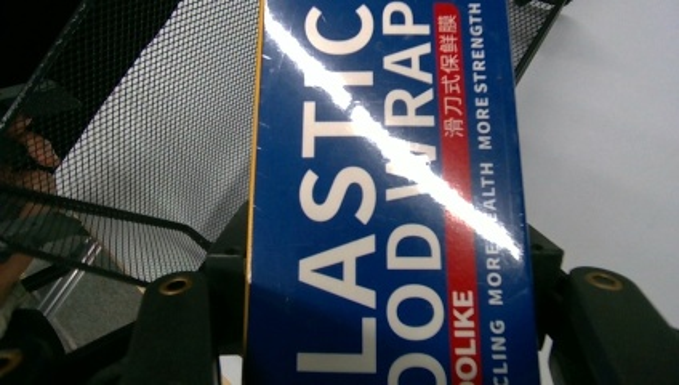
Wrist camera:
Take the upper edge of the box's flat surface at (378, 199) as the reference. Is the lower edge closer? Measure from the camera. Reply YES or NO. YES
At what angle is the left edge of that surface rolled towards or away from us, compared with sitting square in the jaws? Away by 4°.
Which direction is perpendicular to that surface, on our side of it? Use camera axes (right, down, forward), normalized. (-0.07, -0.17, -0.98)
